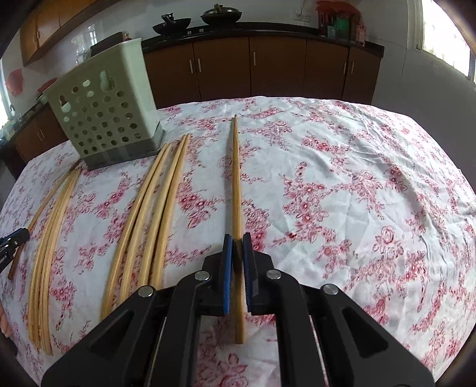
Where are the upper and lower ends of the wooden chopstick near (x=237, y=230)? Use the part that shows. (x=235, y=115) and (x=239, y=343)
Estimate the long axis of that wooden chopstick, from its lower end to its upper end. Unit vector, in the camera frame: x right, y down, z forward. x=-0.02, y=-0.77, z=0.64
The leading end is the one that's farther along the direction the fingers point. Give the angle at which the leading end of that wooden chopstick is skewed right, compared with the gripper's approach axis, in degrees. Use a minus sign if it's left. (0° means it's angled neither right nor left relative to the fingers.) -1
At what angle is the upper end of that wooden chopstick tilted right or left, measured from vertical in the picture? Left by 1°
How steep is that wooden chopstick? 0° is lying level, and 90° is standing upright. 0°
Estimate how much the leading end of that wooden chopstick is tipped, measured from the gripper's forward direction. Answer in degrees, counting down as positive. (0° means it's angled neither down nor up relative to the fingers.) -36
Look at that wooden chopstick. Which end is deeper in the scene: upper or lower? The upper end
